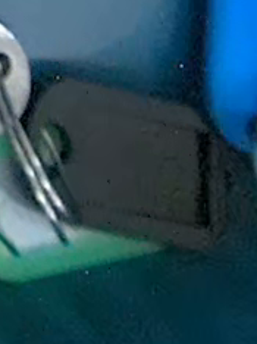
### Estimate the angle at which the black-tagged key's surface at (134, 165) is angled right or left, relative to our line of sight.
45° right

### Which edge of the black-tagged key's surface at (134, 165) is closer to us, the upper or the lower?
the upper edge

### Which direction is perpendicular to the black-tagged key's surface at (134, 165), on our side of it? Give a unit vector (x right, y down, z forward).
(0.68, 0.23, -0.70)

